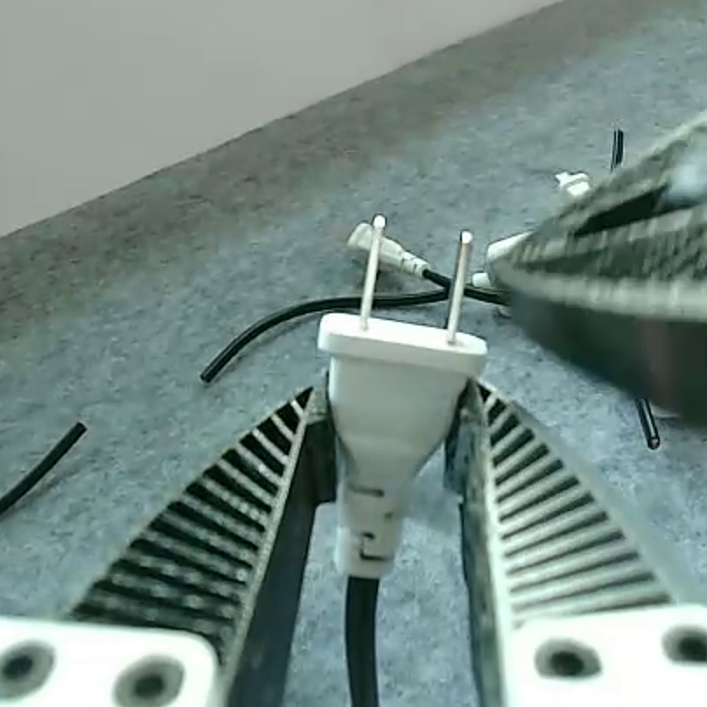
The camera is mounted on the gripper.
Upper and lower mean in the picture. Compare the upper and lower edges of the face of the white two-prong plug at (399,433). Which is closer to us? The upper edge
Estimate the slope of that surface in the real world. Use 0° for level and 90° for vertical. 79 deg
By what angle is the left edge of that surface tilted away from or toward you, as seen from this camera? 5 deg away from me
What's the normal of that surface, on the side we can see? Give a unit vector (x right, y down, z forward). [-0.12, 0.48, -0.87]
